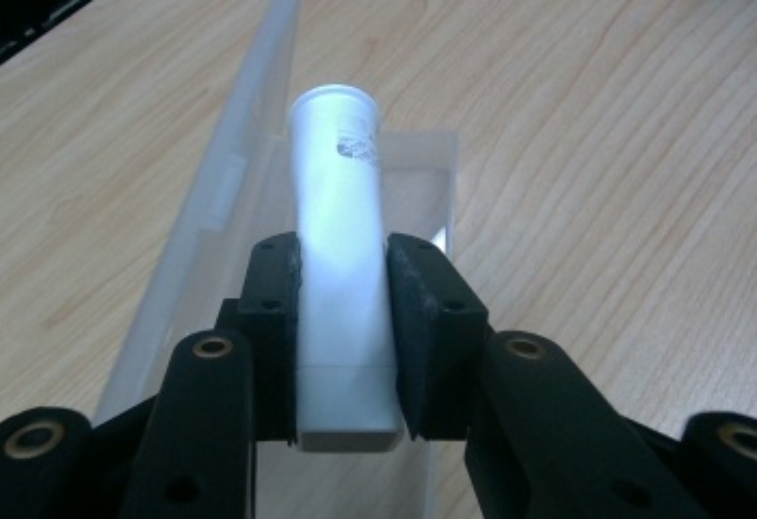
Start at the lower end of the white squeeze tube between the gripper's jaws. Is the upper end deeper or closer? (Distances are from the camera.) deeper
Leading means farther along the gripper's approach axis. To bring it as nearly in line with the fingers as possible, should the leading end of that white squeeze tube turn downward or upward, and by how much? turn it 44° downward
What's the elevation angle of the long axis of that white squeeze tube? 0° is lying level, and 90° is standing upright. 6°
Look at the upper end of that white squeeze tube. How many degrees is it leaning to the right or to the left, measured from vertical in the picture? 3° to the left
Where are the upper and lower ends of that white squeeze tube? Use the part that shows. (335,84) and (352,451)
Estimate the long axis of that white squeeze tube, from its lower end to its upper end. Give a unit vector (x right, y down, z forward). [-0.07, -0.89, 0.45]
